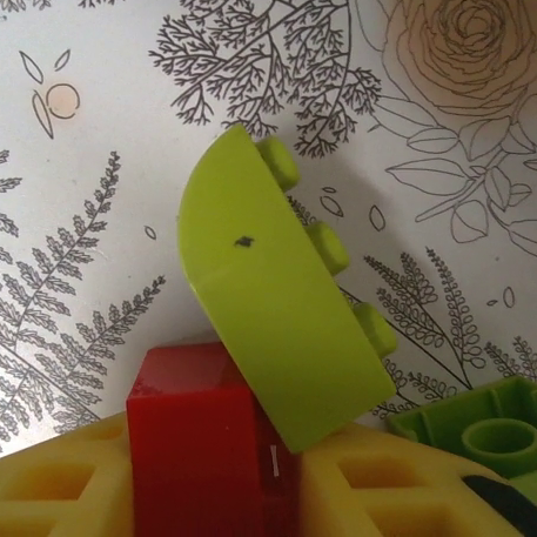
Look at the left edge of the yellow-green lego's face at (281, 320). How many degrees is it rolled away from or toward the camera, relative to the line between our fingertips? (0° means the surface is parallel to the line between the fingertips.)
Away from the camera by 4°.
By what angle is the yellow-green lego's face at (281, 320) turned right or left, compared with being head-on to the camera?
Right by 5°.
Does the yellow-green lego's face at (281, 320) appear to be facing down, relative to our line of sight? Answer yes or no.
Yes.
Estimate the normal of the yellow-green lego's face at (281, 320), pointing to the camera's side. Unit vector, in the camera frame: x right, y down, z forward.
(0.06, 0.08, -0.99)
